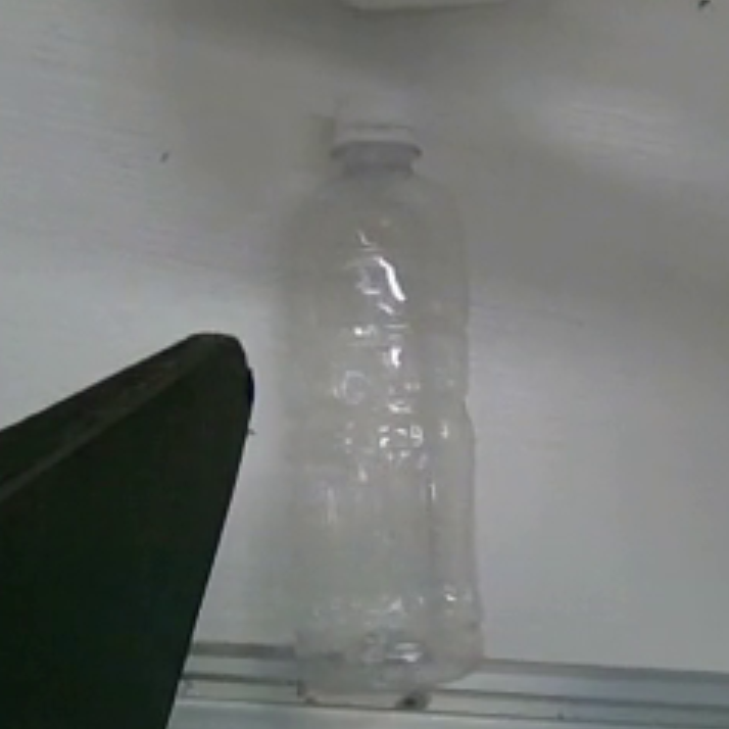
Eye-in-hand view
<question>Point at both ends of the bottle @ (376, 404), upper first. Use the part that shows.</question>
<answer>(372, 117) and (381, 707)</answer>
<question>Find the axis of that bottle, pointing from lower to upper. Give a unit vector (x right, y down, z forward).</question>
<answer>[-0.02, -1.00, 0.06]</answer>
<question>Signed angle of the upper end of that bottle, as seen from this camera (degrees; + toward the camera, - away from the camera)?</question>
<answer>-2</answer>
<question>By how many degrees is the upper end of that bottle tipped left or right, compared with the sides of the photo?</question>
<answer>1° left</answer>
